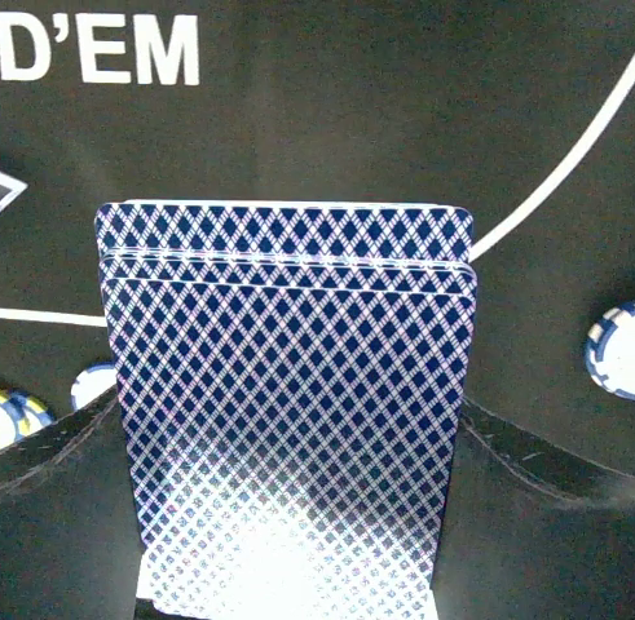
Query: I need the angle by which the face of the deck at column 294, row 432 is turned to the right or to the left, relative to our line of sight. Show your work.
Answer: Normal (right, down, forward): x=-0.06, y=0.34, z=-0.94
Result: 7° to the left
